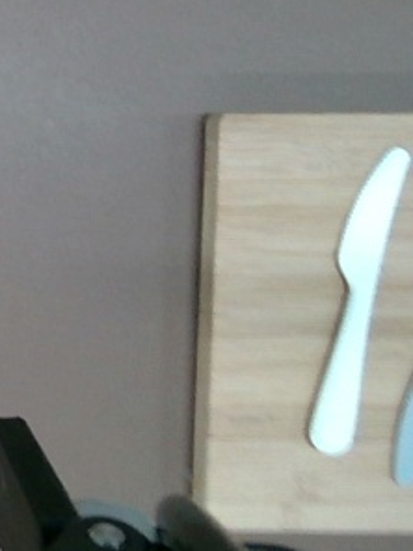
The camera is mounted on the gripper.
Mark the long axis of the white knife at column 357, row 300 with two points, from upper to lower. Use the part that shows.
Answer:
column 384, row 146 and column 329, row 456
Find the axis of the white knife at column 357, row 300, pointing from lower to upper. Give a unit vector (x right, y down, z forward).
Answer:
(0.18, -0.98, -0.09)
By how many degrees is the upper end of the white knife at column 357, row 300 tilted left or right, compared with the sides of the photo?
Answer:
Right by 10 degrees.
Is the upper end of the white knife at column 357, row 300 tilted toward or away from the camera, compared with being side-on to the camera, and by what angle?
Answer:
Toward by 5 degrees.
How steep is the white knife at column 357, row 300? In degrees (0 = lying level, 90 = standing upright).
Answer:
1 degree.
